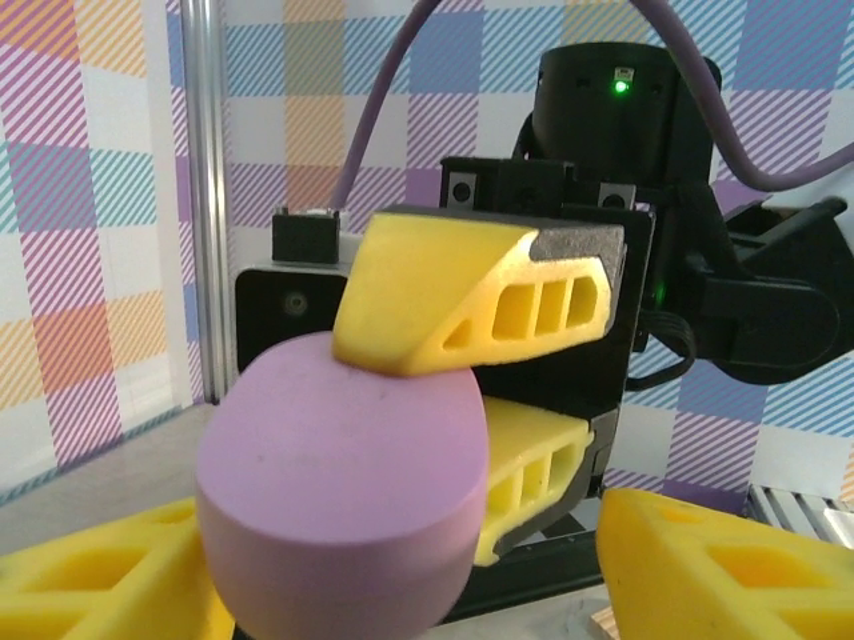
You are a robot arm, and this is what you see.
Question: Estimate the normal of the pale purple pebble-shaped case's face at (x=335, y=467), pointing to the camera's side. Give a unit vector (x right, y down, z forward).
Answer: [0.05, -0.86, -0.51]

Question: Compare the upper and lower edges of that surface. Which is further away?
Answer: The upper edge.

